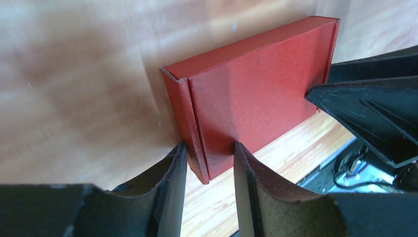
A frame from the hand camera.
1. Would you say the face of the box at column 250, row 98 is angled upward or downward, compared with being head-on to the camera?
Down
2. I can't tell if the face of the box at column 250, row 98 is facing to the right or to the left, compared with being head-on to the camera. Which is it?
Right
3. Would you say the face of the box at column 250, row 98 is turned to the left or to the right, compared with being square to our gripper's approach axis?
Right
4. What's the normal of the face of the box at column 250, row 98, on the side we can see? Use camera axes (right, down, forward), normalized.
x=0.52, y=0.42, z=-0.74
